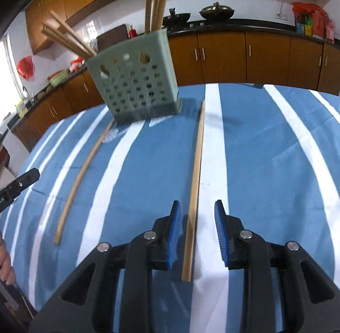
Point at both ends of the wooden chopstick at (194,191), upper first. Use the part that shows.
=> (203,100) and (185,281)
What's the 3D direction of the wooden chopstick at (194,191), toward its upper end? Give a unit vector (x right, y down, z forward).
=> (0.18, -0.78, 0.59)
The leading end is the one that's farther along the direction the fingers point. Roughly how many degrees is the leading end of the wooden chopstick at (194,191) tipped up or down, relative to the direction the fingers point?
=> 37 degrees up
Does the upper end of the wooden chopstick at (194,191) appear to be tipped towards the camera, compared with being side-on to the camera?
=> nope
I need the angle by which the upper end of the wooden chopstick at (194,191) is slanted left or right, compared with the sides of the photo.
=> 6 degrees right
